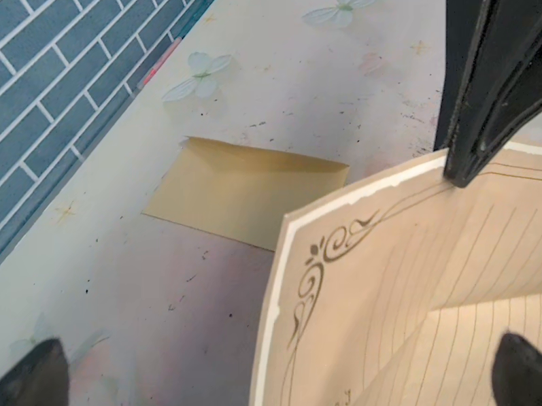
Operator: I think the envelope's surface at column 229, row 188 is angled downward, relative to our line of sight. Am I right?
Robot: nope
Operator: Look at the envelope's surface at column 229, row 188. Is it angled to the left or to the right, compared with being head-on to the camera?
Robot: to the left
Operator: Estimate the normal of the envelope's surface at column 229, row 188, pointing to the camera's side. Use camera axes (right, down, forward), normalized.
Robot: x=-0.28, y=-0.56, z=-0.78
